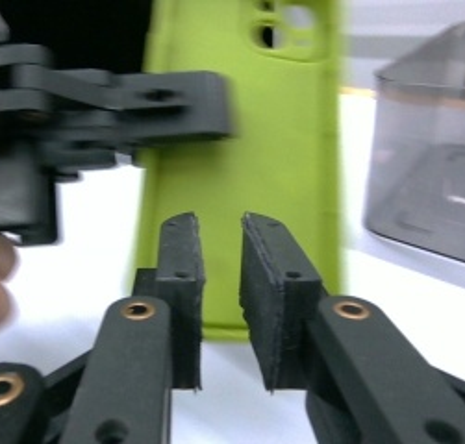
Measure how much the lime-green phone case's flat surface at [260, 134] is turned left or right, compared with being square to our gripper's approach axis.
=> 4° right
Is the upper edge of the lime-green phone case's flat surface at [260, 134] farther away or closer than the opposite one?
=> farther away
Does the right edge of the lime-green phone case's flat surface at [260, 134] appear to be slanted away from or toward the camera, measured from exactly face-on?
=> away
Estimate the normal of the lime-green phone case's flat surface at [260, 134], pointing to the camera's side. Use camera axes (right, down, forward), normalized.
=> [0.17, -0.27, -0.95]
